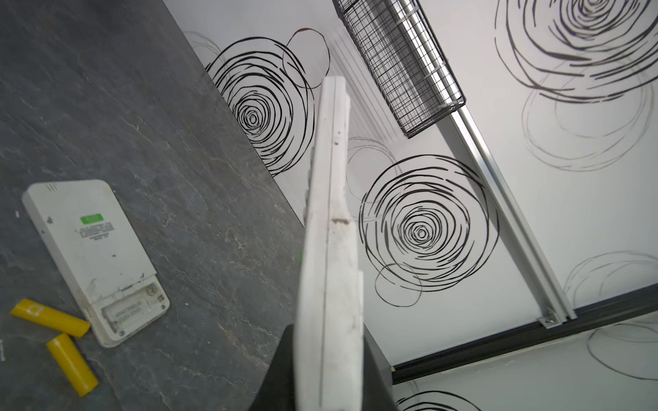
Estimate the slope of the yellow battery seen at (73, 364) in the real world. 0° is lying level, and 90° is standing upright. 1°
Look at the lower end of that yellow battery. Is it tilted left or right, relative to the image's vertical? Right
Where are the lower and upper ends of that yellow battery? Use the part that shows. (90, 391) and (55, 337)
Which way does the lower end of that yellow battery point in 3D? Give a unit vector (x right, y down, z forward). x=0.54, y=0.84, z=0.04
